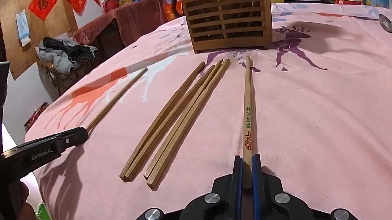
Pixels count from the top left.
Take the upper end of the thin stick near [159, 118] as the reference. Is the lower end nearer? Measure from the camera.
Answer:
yes
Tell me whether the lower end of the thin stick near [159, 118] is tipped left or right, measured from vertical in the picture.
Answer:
left
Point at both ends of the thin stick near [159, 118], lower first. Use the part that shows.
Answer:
[120, 177] and [204, 62]
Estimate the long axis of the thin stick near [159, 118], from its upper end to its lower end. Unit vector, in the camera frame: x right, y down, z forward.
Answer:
x=-0.38, y=0.61, z=-0.69
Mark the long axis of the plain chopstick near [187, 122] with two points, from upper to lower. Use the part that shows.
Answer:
[229, 60] and [149, 187]
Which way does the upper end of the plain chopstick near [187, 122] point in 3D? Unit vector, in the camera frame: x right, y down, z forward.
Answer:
x=0.40, y=-0.62, z=0.67
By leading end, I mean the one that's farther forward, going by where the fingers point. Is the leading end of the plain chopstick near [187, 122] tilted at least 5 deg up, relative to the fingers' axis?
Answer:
yes
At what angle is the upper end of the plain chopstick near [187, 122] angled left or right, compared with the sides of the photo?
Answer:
32 deg right
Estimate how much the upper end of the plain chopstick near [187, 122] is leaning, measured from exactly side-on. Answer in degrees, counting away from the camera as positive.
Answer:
45
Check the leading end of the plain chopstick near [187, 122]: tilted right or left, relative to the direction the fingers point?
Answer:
right
